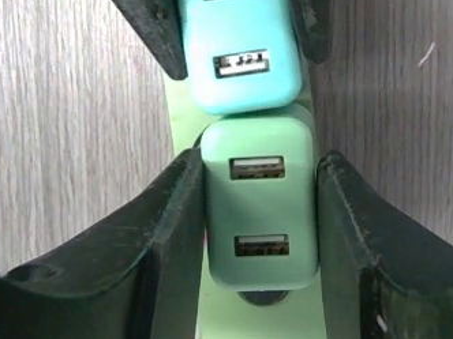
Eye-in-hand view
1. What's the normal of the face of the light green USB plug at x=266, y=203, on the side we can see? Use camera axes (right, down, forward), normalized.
x=-0.13, y=0.15, z=-0.98
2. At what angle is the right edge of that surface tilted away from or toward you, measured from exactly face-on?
4 degrees toward me.
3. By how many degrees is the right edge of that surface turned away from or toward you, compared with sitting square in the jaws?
3 degrees toward me.
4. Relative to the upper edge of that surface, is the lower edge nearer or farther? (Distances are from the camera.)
Farther.
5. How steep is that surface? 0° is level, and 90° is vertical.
7 degrees.
